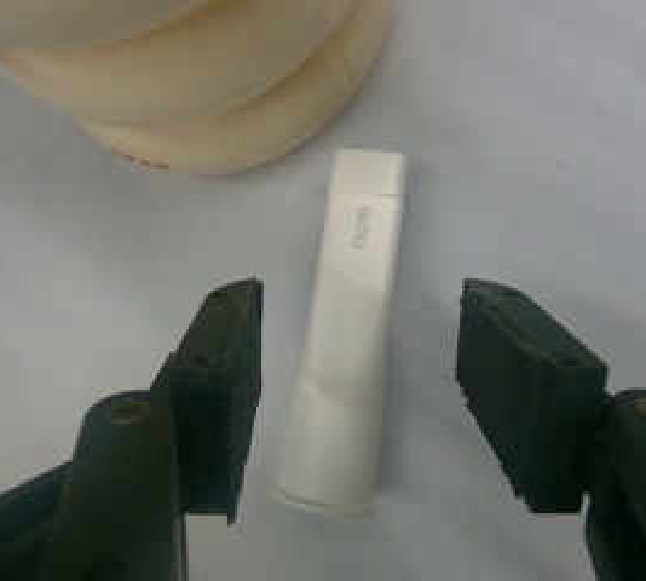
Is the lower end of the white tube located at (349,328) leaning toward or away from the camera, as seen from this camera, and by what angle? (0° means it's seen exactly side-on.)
Toward the camera by 4 degrees
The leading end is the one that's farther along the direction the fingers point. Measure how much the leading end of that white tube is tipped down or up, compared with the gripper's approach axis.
Up by 65 degrees
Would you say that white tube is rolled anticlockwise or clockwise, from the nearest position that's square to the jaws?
Clockwise
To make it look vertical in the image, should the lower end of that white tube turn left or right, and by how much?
Turn it right by 8 degrees
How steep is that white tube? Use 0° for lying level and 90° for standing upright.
3 degrees
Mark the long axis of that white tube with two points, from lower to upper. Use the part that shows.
(321,512) and (375,150)
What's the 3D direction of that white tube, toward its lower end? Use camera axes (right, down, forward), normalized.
[-0.15, 0.98, -0.13]
